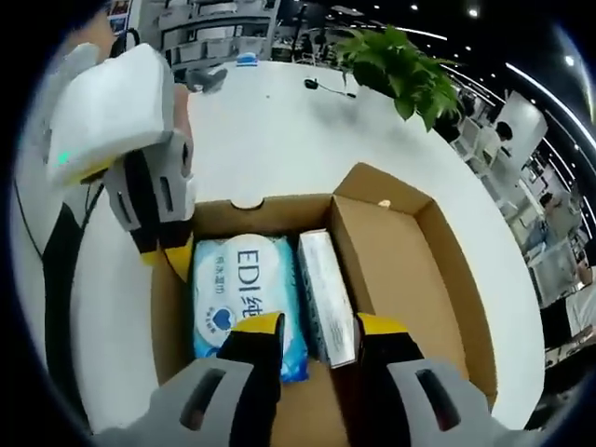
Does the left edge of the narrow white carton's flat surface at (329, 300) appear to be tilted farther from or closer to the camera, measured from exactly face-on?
Closer to the camera
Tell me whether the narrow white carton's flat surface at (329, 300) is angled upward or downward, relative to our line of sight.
Upward
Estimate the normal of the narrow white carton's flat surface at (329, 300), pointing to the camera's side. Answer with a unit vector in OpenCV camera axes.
[0.10, -0.57, -0.81]
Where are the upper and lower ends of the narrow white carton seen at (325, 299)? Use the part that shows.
(311, 230) and (339, 366)
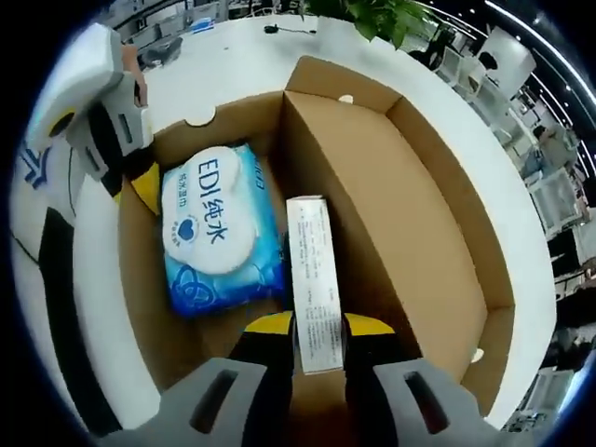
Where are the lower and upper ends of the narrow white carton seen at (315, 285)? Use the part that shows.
(324, 372) and (306, 196)
